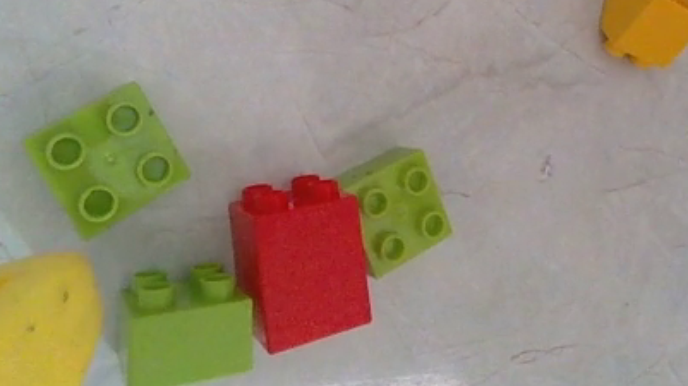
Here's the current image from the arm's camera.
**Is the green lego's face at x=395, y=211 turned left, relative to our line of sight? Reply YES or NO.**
NO

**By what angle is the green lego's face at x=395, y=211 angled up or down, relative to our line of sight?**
6° down

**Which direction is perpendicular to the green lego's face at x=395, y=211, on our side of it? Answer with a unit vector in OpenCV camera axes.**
[0.34, 0.08, -0.94]

